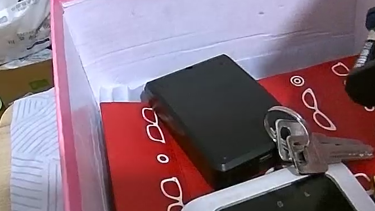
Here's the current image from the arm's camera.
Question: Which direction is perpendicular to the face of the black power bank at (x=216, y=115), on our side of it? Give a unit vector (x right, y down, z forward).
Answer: (-0.09, -0.73, -0.68)

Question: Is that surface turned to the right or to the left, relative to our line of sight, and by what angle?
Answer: left by 3 deg

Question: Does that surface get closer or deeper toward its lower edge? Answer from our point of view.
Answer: closer

